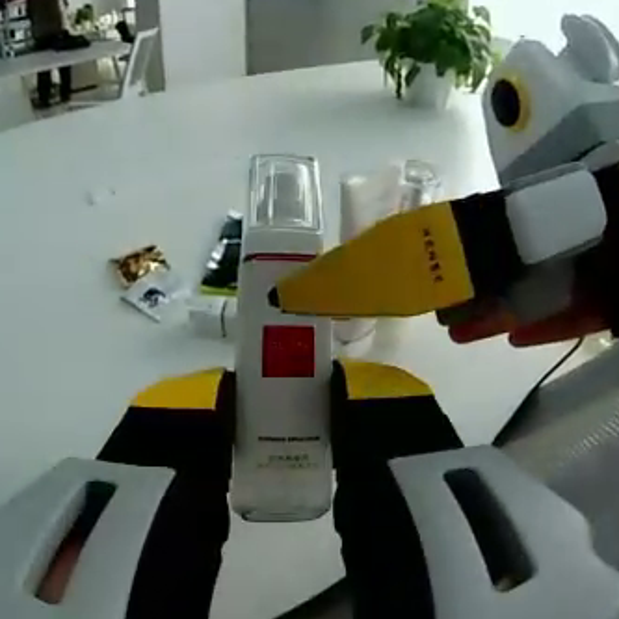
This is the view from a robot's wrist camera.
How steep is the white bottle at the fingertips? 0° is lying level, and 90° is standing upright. 31 deg
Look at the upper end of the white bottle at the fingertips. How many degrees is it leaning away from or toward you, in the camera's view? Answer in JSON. {"direction": "away", "degrees": 10}
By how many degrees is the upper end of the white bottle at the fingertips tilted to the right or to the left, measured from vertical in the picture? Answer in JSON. {"direction": "left", "degrees": 1}
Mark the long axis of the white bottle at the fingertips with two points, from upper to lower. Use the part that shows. (276, 155) and (281, 522)
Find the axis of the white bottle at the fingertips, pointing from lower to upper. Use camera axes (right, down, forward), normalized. (-0.04, -0.98, 0.21)
